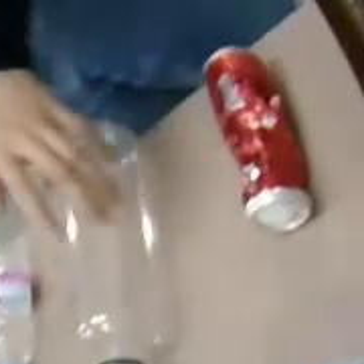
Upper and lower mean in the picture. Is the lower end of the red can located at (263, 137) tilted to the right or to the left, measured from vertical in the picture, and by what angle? 19 deg to the right
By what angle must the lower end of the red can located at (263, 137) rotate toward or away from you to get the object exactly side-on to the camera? Turn it 33 deg away from me
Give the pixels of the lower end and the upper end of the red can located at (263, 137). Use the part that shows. (290, 230) and (228, 47)
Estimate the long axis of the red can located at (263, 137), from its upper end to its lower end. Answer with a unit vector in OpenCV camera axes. (0.18, 0.85, -0.50)
